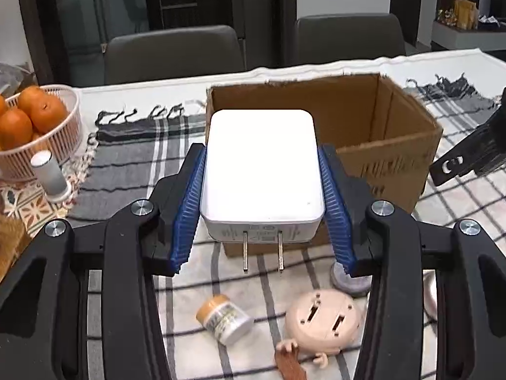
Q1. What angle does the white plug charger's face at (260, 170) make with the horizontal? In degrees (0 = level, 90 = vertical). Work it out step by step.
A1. Normal (right, down, forward): [0.00, -0.45, -0.89]
Up: [-0.05, -0.69, -0.72]
Result: 17 degrees

